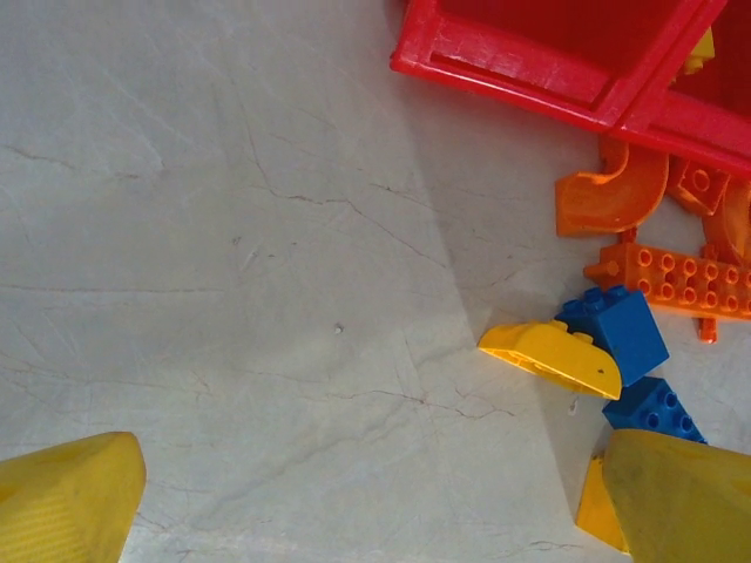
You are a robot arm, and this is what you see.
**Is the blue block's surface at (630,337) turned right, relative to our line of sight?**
yes

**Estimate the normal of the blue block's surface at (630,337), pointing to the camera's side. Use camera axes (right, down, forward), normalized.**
x=0.29, y=-0.11, z=-0.95

